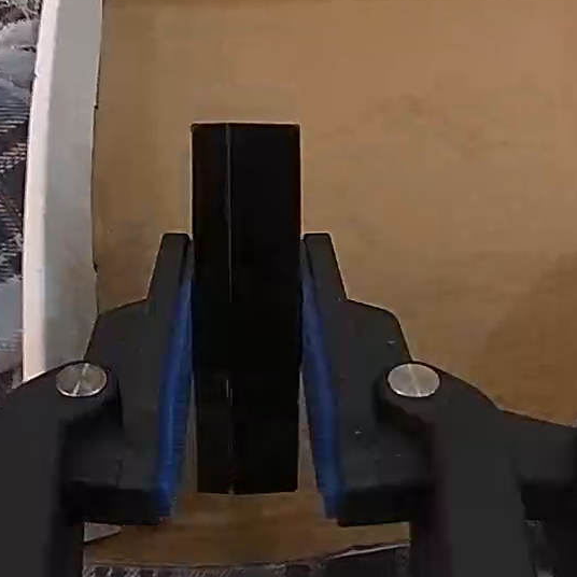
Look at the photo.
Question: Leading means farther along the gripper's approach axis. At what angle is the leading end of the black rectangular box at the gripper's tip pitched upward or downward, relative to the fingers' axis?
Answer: 69° upward

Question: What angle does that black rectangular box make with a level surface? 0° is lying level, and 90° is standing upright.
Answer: 27°

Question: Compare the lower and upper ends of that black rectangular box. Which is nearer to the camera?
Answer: The upper end

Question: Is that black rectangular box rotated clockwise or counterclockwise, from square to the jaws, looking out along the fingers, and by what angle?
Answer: 1° counterclockwise

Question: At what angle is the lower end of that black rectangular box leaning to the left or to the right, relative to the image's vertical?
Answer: 1° to the right

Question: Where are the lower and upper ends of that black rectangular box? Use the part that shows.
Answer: 250,494 and 246,123

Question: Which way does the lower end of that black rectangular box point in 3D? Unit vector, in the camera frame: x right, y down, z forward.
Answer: [0.01, 0.98, 0.20]

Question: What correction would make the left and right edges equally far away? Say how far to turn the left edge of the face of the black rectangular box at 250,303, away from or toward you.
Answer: Turn it 3° away from me

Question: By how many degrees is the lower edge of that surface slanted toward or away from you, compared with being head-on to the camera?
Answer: 12° away from me

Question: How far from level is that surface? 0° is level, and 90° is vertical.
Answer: 26°

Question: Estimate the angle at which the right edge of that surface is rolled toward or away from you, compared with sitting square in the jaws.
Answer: 2° away from me

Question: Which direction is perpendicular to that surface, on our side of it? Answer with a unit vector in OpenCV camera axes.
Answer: [0.11, 0.19, -0.98]

